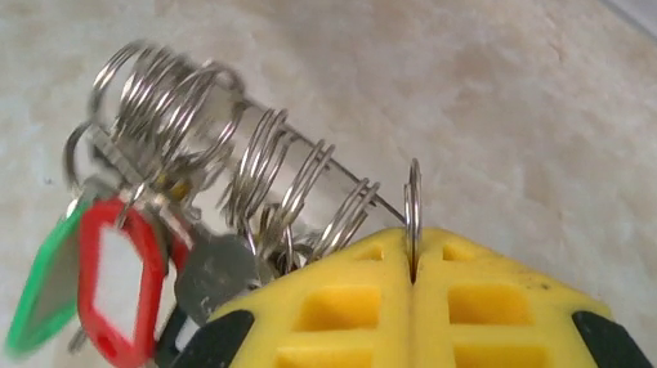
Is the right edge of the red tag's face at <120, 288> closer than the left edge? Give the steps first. Normal (right, down, forward): x=-0.44, y=0.41, z=-0.80
Result: yes
